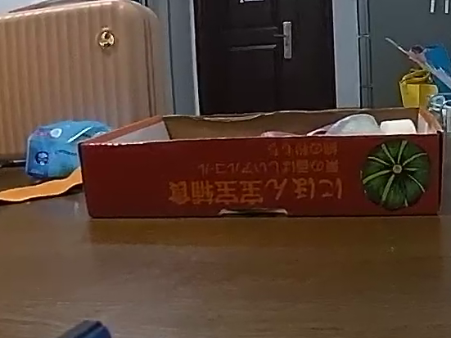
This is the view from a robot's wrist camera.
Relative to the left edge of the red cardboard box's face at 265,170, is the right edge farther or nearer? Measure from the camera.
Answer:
nearer
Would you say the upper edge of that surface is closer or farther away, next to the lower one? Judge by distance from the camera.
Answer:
closer
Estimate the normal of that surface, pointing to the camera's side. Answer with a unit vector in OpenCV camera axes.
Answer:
x=-0.24, y=0.25, z=-0.94
